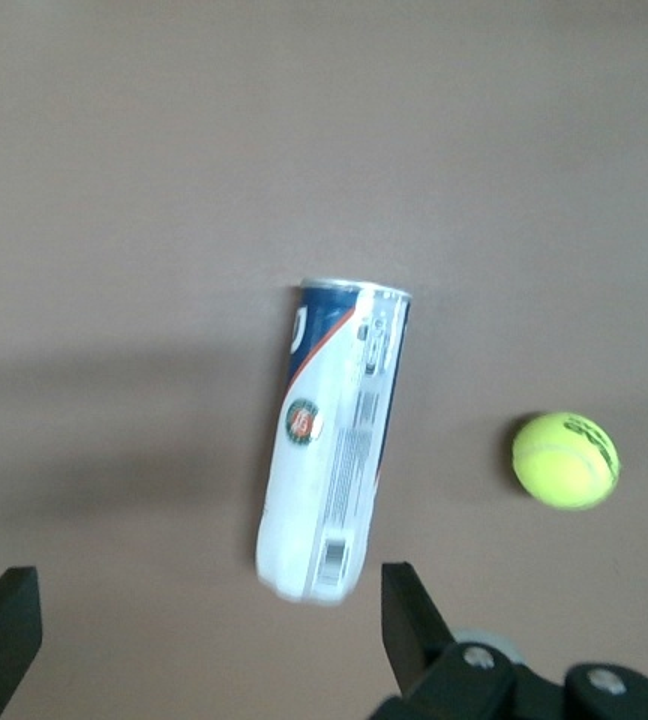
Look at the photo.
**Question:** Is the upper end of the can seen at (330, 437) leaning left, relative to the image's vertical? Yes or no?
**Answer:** No.

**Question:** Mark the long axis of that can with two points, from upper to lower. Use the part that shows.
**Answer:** (360, 281) and (299, 602)

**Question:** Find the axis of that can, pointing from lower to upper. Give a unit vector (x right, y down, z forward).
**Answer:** (0.18, -0.98, -0.05)

